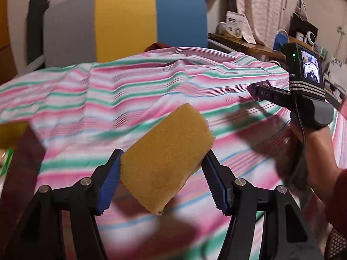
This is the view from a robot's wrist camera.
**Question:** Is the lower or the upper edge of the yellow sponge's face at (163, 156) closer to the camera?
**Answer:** Lower

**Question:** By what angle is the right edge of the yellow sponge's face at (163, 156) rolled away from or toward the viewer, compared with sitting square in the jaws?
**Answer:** Toward by 6 degrees

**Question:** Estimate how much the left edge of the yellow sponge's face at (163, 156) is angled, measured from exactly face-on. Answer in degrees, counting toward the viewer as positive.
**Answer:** -4

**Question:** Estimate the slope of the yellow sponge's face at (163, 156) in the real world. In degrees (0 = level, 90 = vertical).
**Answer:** 22 degrees

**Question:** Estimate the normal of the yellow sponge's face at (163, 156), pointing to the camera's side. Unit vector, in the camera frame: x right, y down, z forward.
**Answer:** x=-0.02, y=-0.45, z=-0.89

